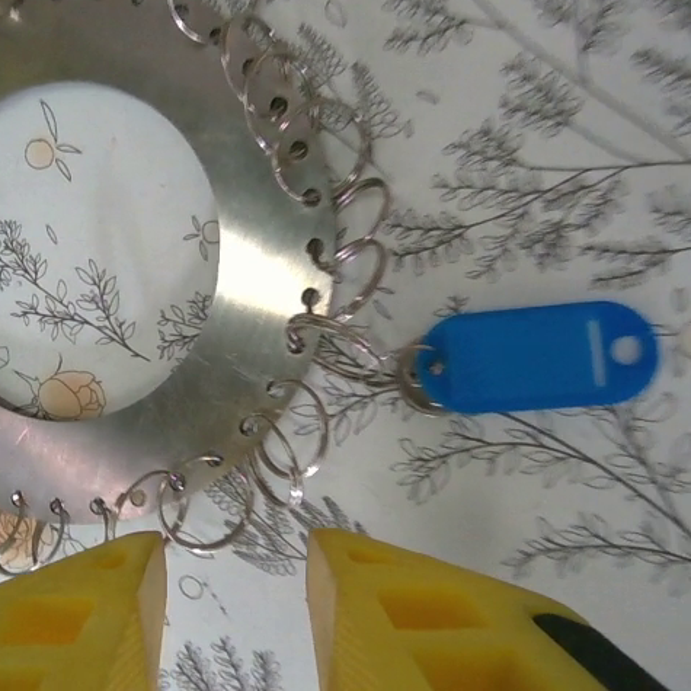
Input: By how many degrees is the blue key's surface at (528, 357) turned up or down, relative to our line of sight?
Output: 4 degrees up
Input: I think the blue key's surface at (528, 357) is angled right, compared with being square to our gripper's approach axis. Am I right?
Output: No
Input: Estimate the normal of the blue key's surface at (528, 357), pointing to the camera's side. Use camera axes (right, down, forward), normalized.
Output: [0.00, -0.08, -1.00]
